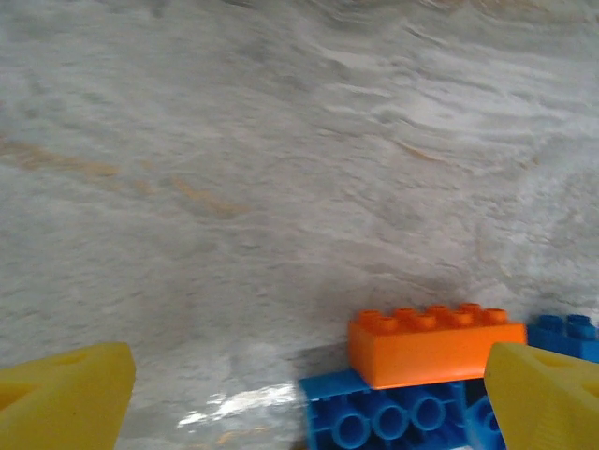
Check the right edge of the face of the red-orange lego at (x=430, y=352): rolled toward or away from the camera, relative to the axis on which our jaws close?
Away.
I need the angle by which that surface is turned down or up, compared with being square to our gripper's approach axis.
Up by 30°.
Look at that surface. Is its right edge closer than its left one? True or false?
False.
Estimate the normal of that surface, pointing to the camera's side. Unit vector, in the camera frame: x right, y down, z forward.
[0.15, -0.08, -0.98]
